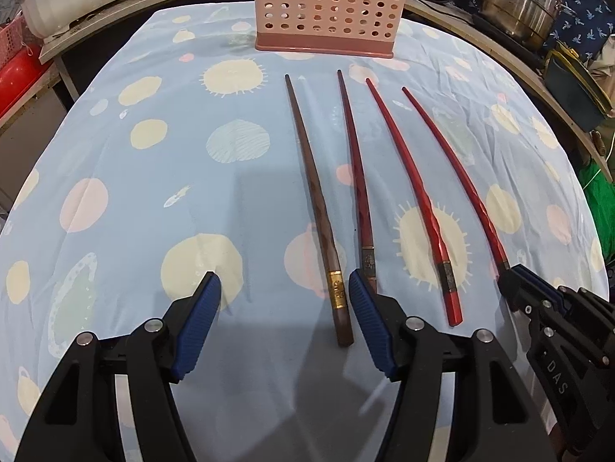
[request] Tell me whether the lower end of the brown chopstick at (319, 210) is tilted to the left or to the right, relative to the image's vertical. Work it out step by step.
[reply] Ends: lower (346, 347); upper (286, 74)
Result: right
